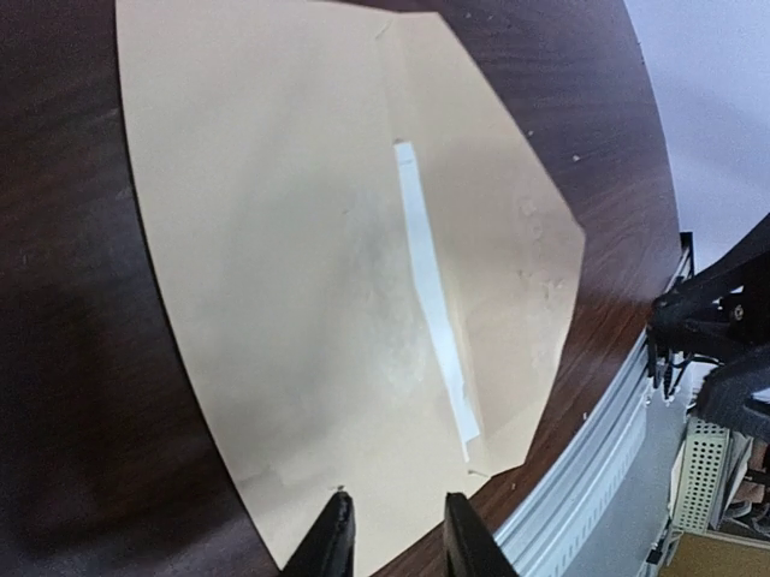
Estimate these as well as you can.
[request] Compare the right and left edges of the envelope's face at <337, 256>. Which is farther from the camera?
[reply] Right.
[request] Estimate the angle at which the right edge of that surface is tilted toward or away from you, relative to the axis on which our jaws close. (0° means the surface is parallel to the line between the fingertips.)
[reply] Away by 40°.
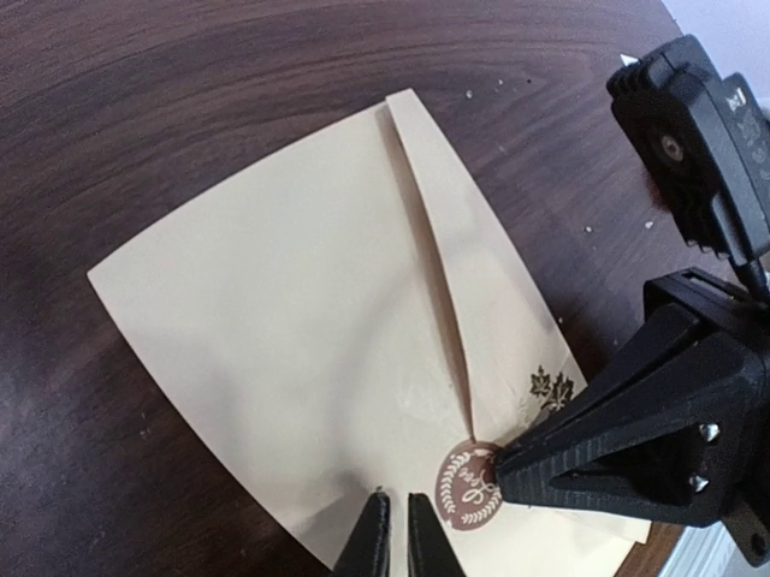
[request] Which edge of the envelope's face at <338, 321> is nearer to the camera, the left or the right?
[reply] Left.
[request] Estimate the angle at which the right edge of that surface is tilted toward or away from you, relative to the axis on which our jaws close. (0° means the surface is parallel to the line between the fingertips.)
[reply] Away by 25°.
